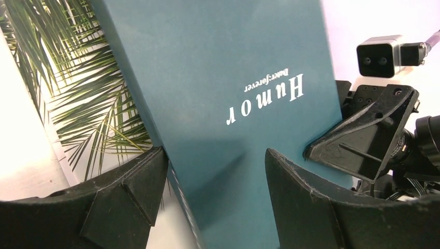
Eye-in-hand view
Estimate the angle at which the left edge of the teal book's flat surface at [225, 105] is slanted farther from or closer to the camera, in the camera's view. 31 deg closer.
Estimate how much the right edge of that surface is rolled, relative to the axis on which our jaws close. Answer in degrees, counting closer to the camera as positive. -31
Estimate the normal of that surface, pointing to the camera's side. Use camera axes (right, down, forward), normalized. x=0.49, y=0.08, z=-0.87
